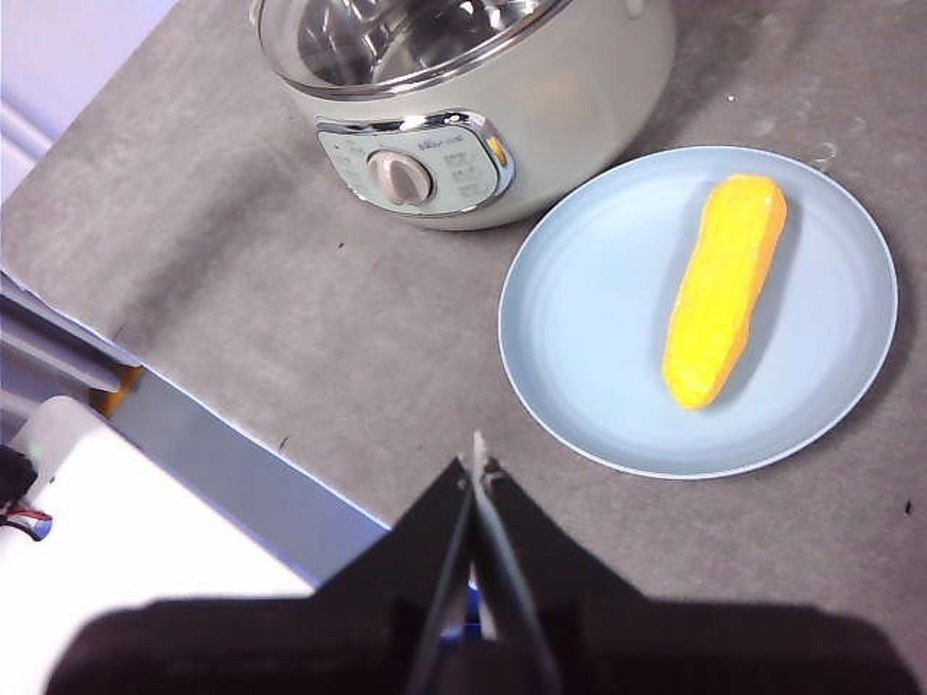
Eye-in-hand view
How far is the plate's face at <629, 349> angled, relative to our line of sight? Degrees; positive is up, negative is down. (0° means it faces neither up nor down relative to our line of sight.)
27
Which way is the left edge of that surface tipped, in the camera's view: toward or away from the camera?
Away
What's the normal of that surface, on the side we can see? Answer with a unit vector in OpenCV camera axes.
(-0.36, -0.46, -0.81)
